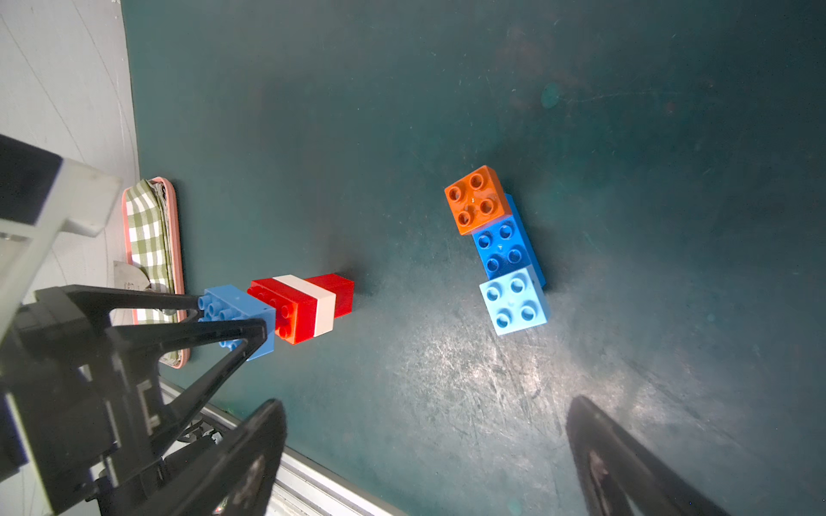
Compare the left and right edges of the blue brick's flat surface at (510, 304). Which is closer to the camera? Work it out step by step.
Normal (right, down, forward): (-0.46, 0.02, -0.89)
Result: Right

